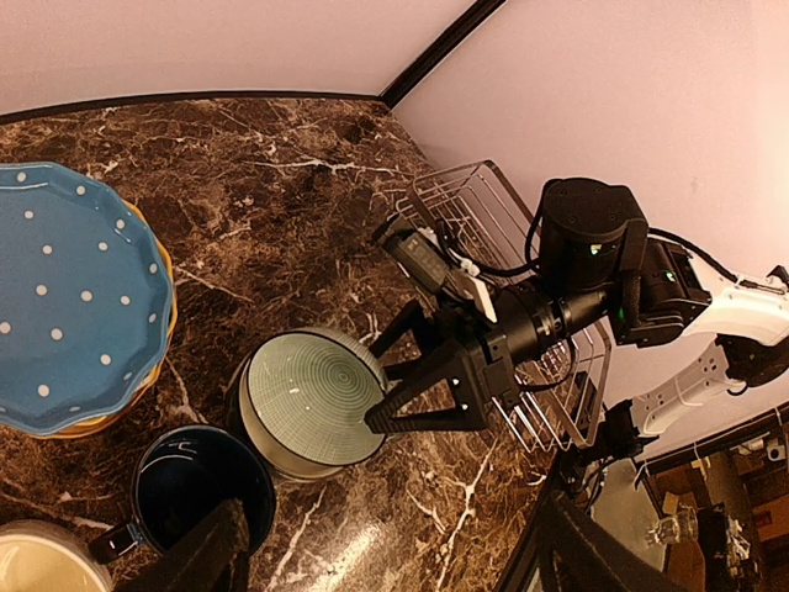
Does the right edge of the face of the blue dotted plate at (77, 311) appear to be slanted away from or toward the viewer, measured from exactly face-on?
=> away
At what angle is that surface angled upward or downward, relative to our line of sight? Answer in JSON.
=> {"direction": "up", "degrees": 27}
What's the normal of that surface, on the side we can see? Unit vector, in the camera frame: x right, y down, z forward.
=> (0.71, -0.48, -0.51)
